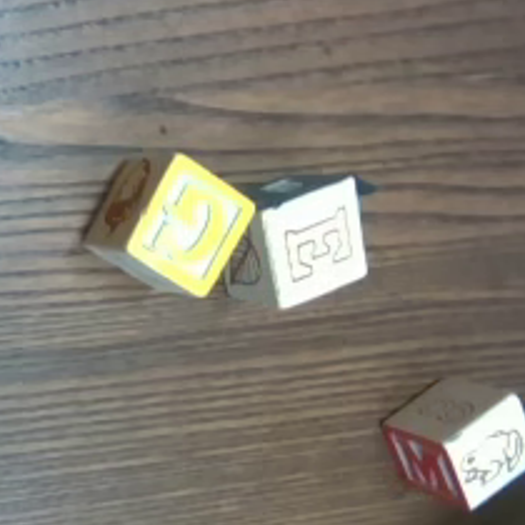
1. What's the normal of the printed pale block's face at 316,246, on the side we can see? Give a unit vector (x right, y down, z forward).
(0.56, 0.12, -0.82)
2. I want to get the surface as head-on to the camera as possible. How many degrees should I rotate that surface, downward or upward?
Turn it upward by 8°
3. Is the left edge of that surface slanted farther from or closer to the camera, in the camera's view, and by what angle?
Closer to the camera by 37°
